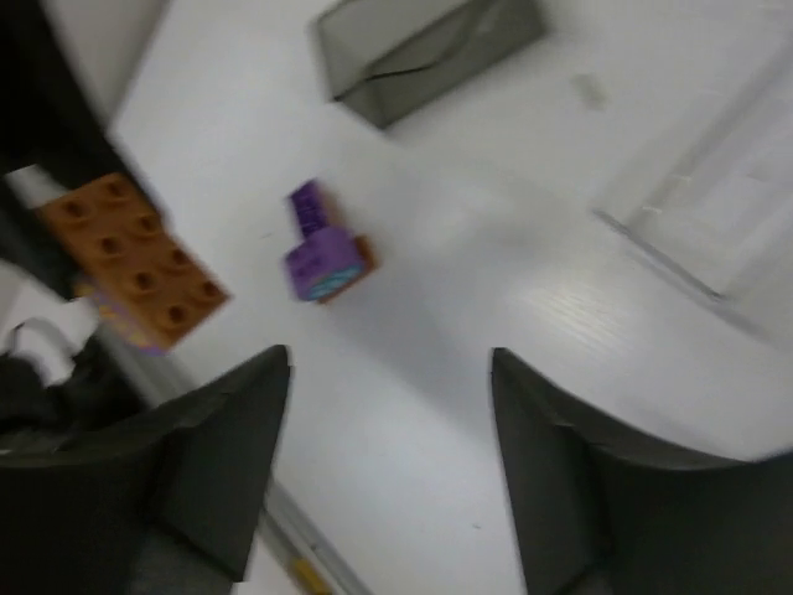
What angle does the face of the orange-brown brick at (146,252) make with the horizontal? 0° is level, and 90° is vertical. 68°.
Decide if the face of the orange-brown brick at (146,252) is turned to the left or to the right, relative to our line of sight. Right.
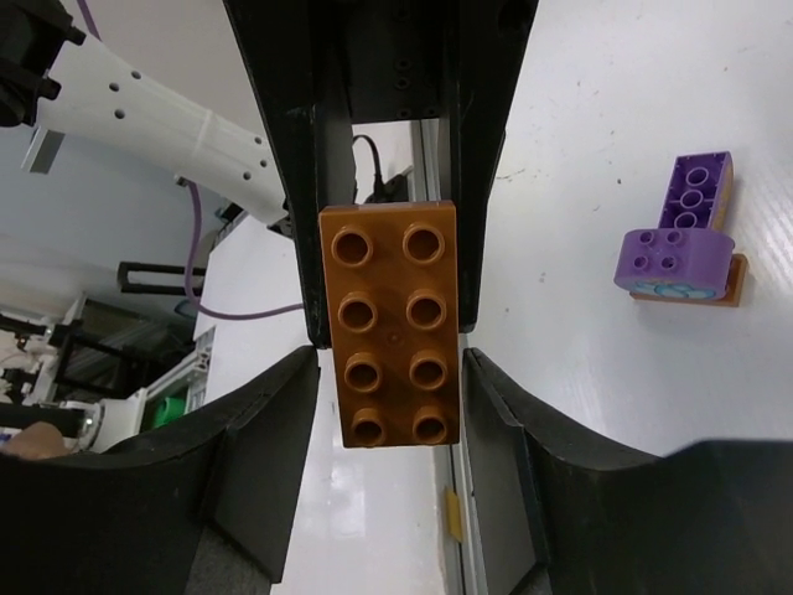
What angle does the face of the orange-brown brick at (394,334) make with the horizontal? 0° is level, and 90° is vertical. 57°.
